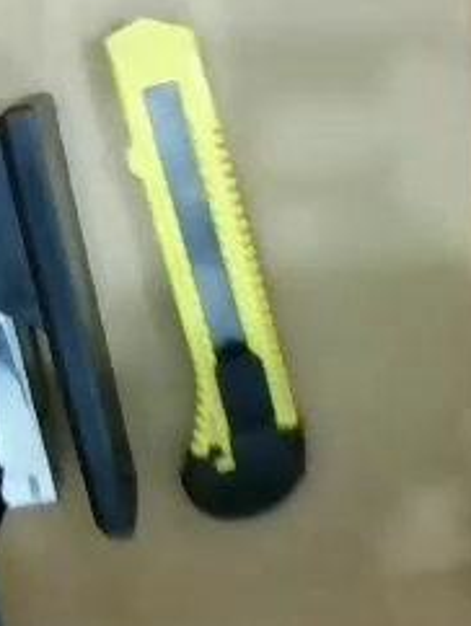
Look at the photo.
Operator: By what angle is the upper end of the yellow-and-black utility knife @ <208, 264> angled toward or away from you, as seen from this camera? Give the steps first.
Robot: Ends: upper <147, 17>; lower <271, 512>
Axis, lower to upper (right, down, forward): (-0.23, -0.92, -0.32)
Result: 17° toward
